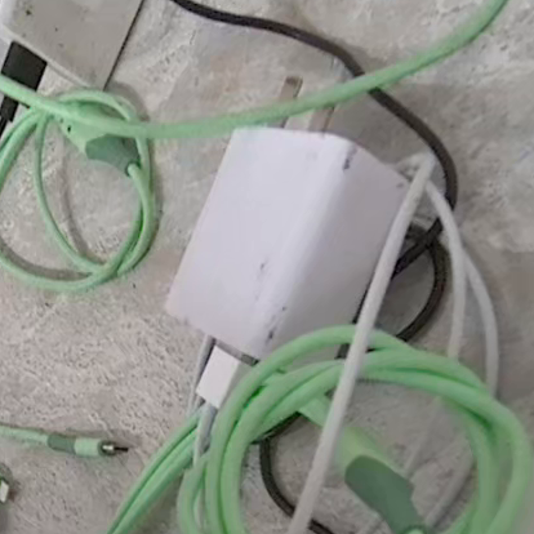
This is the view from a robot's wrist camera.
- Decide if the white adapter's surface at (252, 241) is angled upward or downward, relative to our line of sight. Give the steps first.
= Normal (right, down, forward): (-0.69, -0.32, -0.65)
Result: Up.
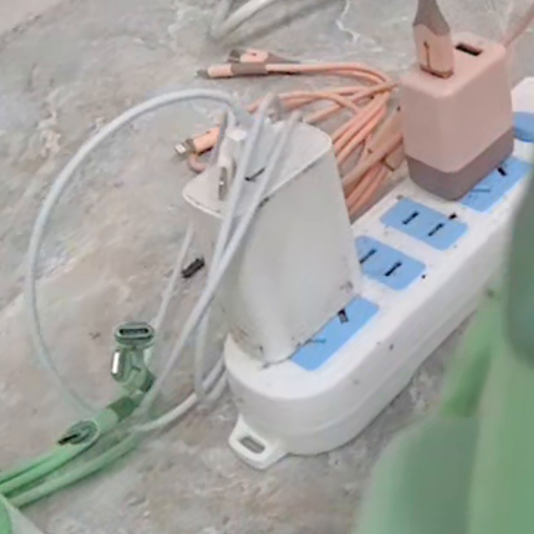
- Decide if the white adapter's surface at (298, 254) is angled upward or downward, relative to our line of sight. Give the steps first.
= Normal (right, down, forward): (0.63, 0.37, -0.68)
Result: Down.
